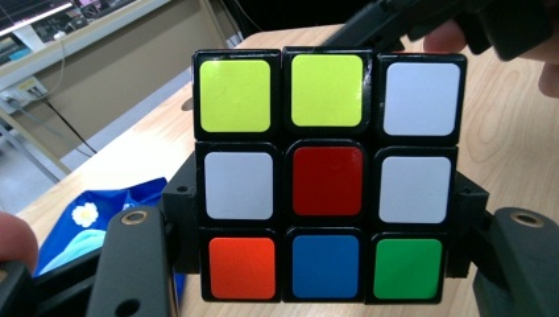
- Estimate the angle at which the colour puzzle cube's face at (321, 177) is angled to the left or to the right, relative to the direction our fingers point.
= 3° left
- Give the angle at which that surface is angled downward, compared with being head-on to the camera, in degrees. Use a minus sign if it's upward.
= 13
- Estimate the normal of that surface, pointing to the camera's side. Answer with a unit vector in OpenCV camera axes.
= (-0.05, 0.16, -0.99)
